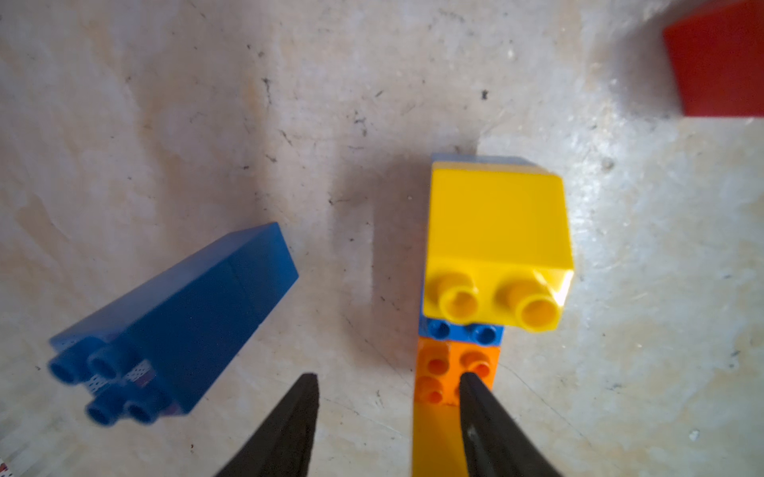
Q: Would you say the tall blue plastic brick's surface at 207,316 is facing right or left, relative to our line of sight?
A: right
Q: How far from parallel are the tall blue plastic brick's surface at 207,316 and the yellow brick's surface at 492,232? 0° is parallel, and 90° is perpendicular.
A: 76 degrees
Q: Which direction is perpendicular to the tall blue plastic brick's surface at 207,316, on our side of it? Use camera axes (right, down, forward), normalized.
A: x=0.95, y=-0.17, z=-0.25
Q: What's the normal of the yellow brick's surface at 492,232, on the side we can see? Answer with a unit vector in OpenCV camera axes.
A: x=-0.07, y=-0.43, z=-0.90
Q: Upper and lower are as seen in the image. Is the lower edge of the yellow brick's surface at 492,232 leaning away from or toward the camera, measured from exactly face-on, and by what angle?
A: 28 degrees toward the camera
